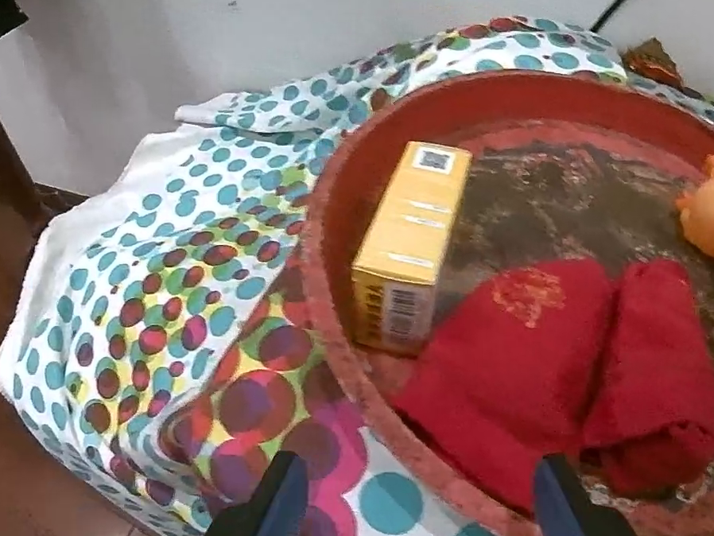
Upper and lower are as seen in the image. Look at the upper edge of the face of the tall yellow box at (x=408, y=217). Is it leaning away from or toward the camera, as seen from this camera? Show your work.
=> Normal (right, down, forward): (-0.03, -0.66, -0.75)
Result: Away from the camera.
